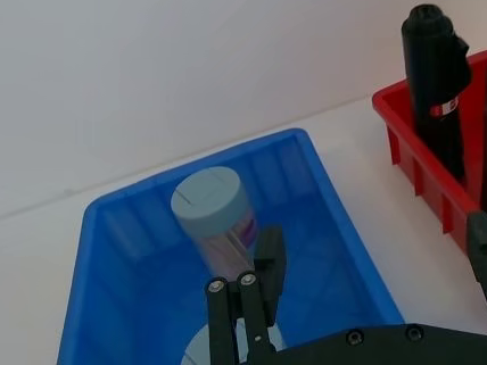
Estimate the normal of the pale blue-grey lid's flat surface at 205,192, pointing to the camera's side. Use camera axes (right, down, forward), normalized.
x=-0.26, y=-0.69, z=-0.67
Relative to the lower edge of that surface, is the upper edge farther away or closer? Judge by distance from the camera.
Farther away
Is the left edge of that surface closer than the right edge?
No
